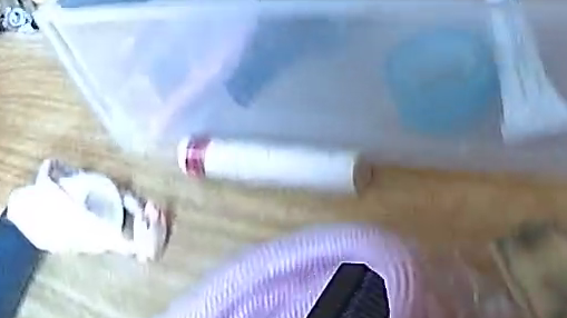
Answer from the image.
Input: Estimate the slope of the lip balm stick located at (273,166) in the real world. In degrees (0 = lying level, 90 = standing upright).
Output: 0 degrees
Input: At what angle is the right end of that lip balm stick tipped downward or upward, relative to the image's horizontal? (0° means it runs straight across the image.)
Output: 6 degrees down
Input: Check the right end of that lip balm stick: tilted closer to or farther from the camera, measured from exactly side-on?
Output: closer
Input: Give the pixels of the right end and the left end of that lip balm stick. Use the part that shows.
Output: (370,175) and (177,156)
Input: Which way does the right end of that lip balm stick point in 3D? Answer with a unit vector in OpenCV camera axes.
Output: (0.82, 0.06, -0.57)
